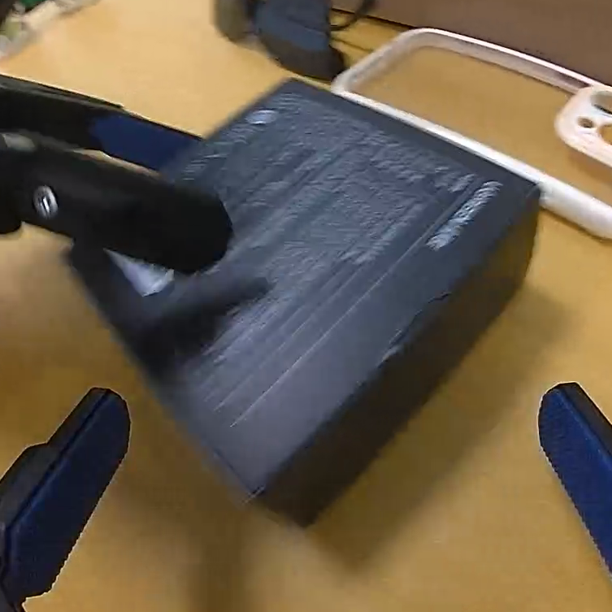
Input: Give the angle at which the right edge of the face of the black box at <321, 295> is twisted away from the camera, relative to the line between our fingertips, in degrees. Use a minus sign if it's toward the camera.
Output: -12
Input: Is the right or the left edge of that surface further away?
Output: left
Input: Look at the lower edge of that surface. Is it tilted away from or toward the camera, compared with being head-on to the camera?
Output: toward
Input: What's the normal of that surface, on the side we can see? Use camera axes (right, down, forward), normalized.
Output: (-0.25, -0.52, -0.82)
